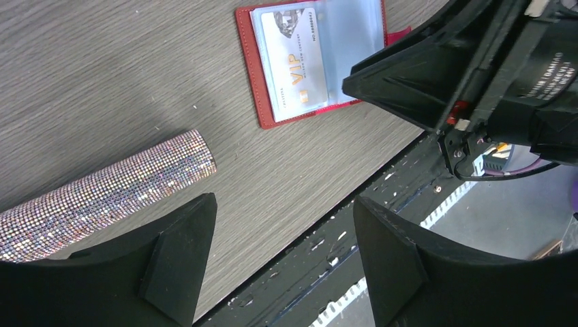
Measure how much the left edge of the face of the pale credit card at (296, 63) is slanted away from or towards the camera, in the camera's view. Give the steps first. Normal (right, down, forward): x=0.44, y=0.19, z=-0.88
Result: 28° towards the camera
